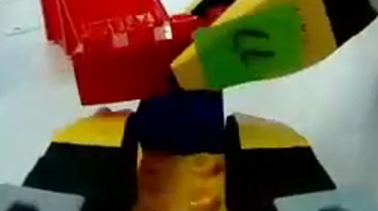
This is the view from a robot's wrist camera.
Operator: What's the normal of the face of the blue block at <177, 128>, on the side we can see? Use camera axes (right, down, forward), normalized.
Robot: [-0.03, 0.09, -1.00]
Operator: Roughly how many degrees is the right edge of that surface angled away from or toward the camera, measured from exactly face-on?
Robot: 4 degrees toward the camera.
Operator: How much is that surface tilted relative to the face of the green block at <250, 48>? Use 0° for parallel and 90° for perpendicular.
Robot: 21 degrees.
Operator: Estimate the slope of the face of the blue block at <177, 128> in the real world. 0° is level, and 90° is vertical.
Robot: 66 degrees.
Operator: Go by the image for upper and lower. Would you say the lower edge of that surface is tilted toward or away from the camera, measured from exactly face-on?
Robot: Away from the camera.
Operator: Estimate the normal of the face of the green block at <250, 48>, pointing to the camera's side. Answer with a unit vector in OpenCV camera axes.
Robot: [-0.12, 0.42, -0.90]
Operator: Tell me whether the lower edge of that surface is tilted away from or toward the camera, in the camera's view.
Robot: Away from the camera.
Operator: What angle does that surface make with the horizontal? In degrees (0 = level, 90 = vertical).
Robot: 86 degrees.
